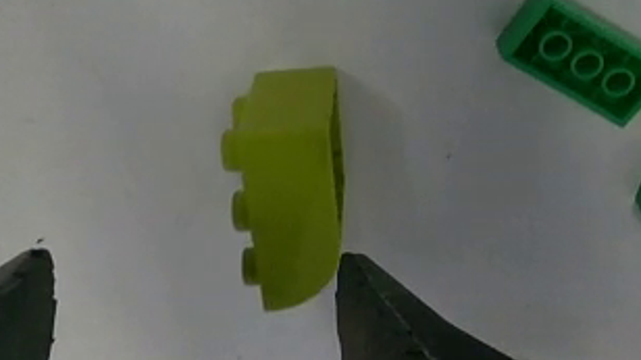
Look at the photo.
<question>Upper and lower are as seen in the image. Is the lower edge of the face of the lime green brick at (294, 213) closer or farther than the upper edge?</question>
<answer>farther</answer>
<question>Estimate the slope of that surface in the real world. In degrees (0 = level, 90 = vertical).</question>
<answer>3 deg</answer>
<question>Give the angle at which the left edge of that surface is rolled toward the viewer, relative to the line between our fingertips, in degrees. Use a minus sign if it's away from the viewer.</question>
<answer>-8</answer>
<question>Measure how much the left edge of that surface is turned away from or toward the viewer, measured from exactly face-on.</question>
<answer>5 deg away from the viewer</answer>
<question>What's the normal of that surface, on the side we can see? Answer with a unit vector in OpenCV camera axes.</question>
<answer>x=-0.05, y=0.49, z=-0.87</answer>
